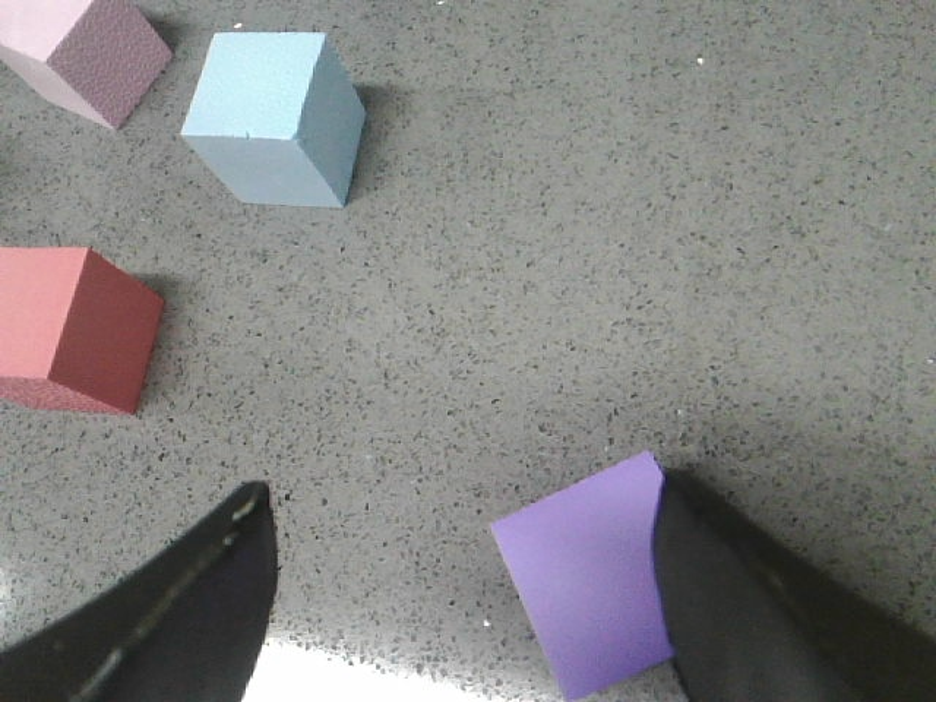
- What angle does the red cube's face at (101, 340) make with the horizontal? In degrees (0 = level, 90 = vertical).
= 89 degrees
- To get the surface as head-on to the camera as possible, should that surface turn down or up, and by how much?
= Turn it up by 4 degrees
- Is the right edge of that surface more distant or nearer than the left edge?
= More distant
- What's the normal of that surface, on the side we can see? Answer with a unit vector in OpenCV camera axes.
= [0.97, 0.05, -0.23]
